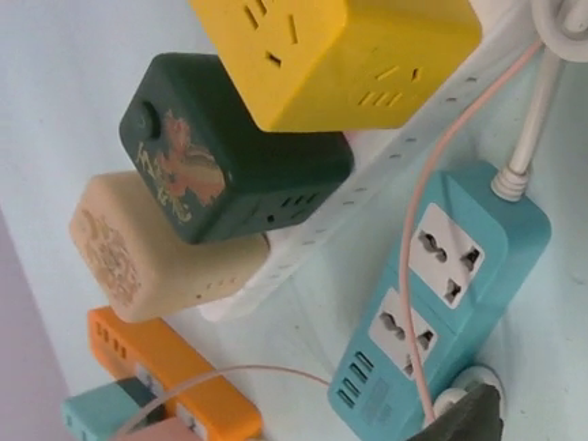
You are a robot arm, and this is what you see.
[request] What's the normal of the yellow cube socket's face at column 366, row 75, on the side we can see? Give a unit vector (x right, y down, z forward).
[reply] (0.40, 0.85, -0.35)
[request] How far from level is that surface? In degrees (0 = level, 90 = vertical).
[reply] 89 deg
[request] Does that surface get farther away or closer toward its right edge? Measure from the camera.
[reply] Farther away
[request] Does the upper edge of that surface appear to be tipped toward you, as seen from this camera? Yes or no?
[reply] Yes
